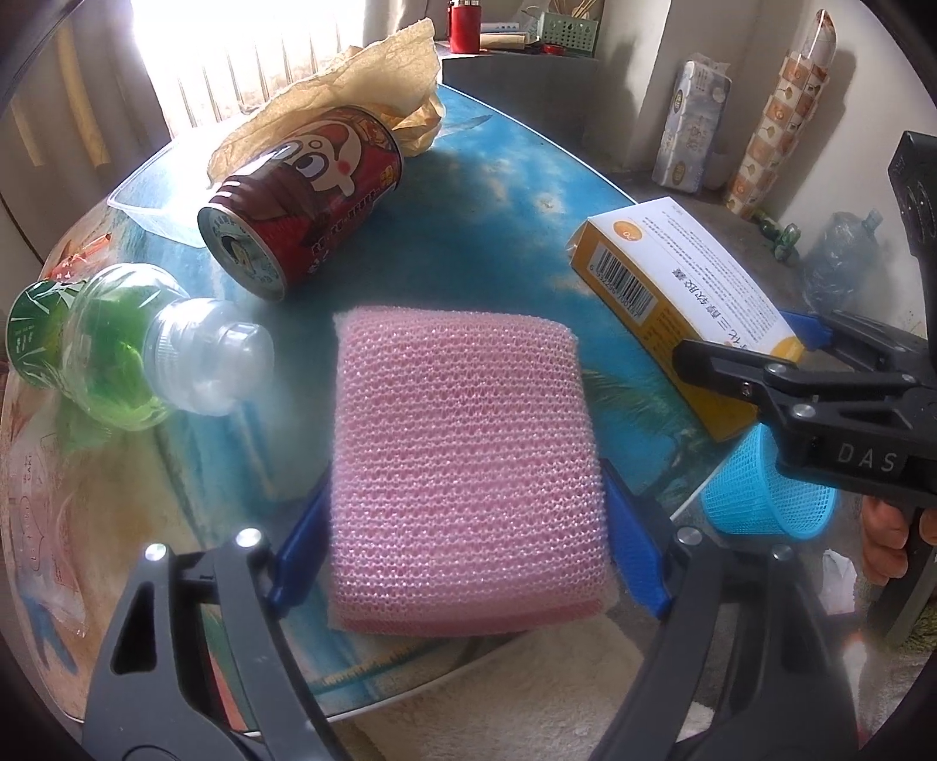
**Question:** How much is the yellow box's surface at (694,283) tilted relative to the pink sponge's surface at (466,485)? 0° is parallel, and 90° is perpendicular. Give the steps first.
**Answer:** Normal (right, down, forward): (-0.04, -0.43, -0.90)
Other normal: (0.05, -0.41, -0.91)
Result: 5°.

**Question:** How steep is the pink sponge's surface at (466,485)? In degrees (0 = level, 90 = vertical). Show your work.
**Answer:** Normal (right, down, forward): (0.05, -0.41, -0.91)
Up: (0.04, -0.44, -0.90)
Result: 2°.

